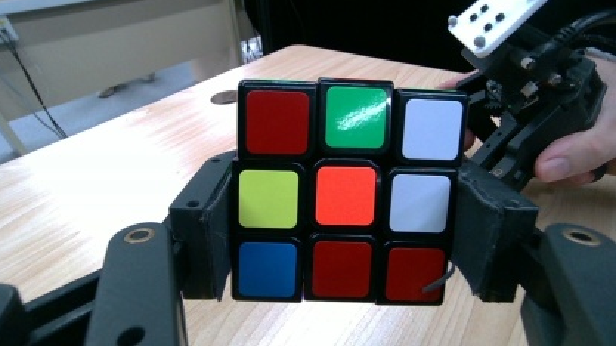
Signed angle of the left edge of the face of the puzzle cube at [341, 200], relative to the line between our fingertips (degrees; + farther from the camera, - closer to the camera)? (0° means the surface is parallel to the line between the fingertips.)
2
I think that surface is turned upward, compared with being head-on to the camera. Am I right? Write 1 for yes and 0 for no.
0
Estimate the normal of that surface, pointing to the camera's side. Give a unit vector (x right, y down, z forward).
x=-0.03, y=0.11, z=-0.99
